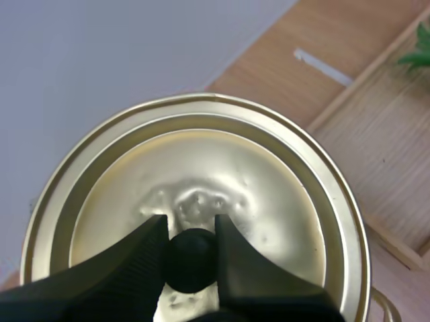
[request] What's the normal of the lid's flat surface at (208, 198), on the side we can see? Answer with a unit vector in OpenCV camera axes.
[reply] x=-0.09, y=-0.22, z=-0.97
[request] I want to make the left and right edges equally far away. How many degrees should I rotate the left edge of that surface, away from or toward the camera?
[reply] turn it toward the camera by 7°
